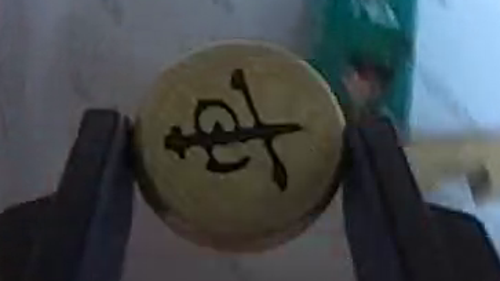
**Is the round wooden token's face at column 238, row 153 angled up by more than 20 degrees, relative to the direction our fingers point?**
Yes.

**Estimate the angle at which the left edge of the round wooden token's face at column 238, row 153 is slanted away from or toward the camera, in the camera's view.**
2 degrees toward.

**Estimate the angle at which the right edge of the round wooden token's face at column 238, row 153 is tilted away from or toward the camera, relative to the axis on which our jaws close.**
0 degrees.

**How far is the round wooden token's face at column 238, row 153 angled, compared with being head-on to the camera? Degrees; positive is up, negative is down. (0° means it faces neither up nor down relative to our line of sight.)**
5

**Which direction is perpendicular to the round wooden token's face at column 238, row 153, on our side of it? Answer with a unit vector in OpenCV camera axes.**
(0.05, -0.11, -0.99)

